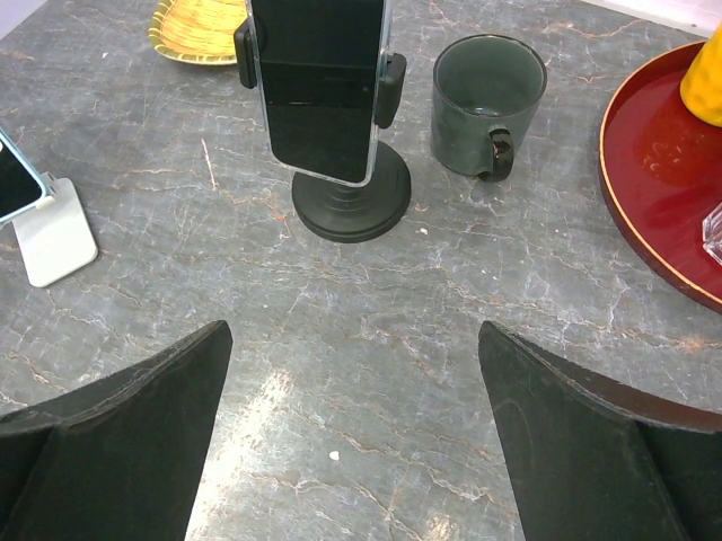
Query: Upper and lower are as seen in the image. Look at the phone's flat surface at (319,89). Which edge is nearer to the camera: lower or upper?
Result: Upper.
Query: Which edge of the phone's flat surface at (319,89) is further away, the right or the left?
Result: Left.
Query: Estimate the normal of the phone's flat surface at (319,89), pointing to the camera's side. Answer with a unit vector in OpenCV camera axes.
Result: (-0.31, 0.80, -0.52)
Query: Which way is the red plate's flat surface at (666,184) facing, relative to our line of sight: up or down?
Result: Up.
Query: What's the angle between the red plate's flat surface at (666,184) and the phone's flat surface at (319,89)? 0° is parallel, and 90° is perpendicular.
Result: 80 degrees.
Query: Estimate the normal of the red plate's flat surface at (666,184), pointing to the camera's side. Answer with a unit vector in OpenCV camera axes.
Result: (-0.03, -0.38, -0.92)
